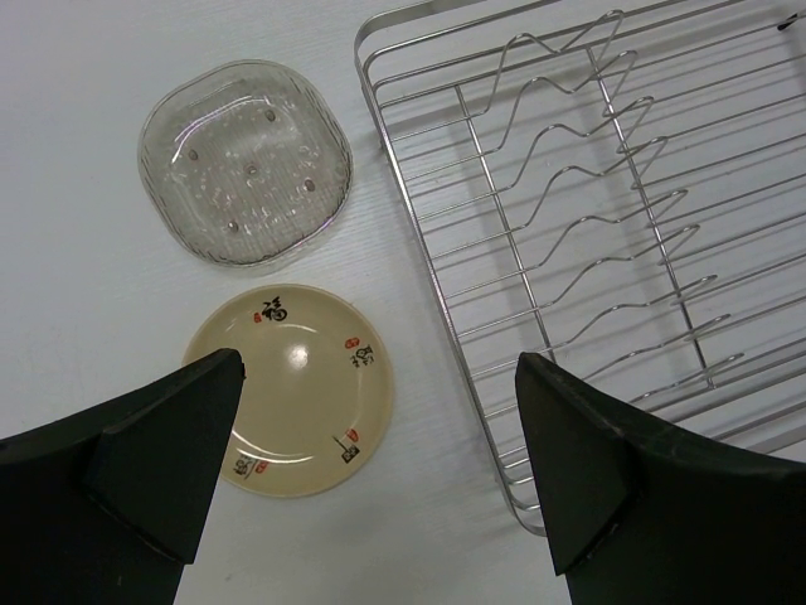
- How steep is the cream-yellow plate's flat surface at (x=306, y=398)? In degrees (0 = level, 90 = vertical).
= 2°
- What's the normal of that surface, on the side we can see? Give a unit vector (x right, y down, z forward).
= [0.07, -0.09, -0.99]
